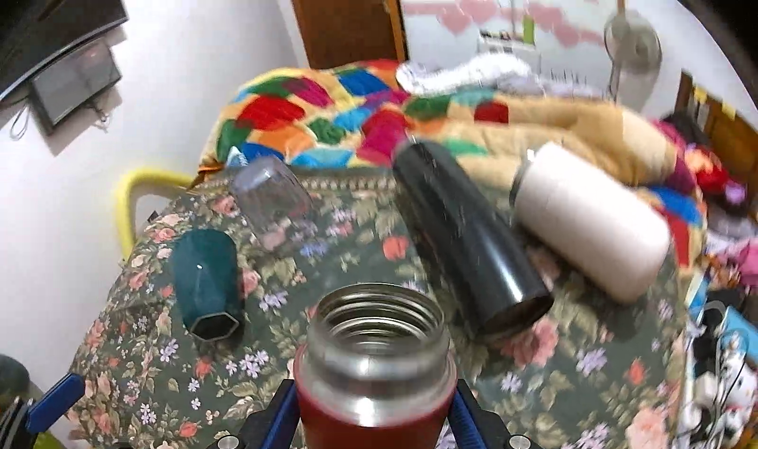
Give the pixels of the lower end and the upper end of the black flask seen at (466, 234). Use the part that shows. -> (518, 332) and (404, 143)
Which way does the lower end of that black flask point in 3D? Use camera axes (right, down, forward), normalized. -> x=0.24, y=0.65, z=-0.73
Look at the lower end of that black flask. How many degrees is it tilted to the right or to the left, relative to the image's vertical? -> 31° to the right.
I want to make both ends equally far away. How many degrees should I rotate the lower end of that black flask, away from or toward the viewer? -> Turn it 44° away from the viewer.
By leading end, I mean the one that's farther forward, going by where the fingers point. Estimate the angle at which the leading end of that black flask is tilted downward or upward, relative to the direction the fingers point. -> 44° upward.
